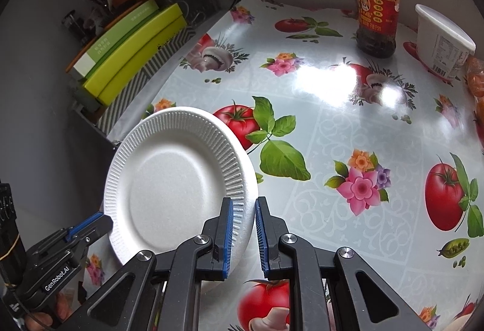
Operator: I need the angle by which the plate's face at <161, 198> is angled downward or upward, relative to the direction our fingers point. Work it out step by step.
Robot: Normal (right, down, forward): [-0.28, -0.31, -0.91]
Fingers: [0.00, -0.31, 0.95]
Result: 37° up
